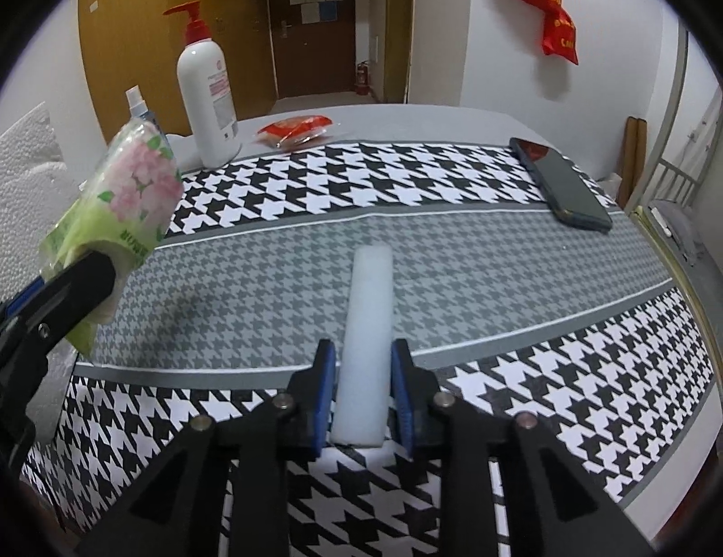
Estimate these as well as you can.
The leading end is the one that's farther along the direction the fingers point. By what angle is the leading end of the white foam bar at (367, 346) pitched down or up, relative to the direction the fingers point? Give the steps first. Ends: upper (377, 244); lower (356, 447)
Axis, lower to upper (right, down, forward): x=0.10, y=-0.78, z=0.62
Fingers: x=0.00, y=-0.26, z=0.97
Result: 36° up
